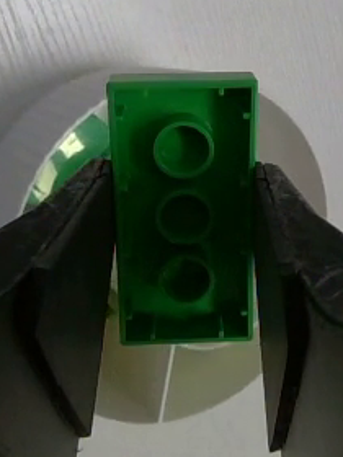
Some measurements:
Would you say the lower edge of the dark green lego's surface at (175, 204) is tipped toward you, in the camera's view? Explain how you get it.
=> Normal (right, down, forward): [0.03, 0.39, -0.92]
Result: No.
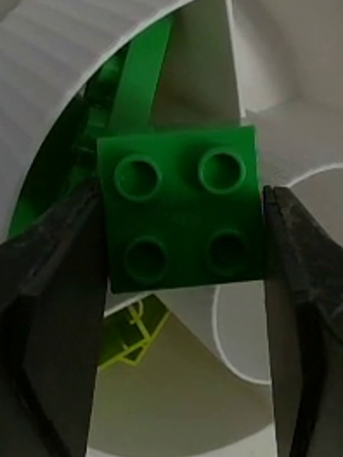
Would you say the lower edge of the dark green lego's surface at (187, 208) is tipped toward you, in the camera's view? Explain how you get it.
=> Normal (right, down, forward): [-0.02, 0.23, -0.97]
Result: No.
